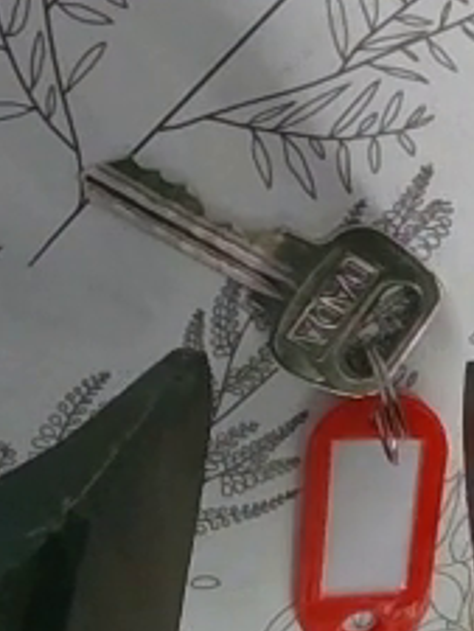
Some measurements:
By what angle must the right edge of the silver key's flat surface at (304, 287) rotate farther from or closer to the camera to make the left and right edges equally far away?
turn it 8 degrees closer to the camera
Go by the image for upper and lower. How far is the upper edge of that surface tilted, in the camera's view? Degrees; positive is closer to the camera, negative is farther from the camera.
21
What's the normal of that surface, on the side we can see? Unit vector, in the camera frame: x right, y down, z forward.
[0.07, 0.39, -0.92]
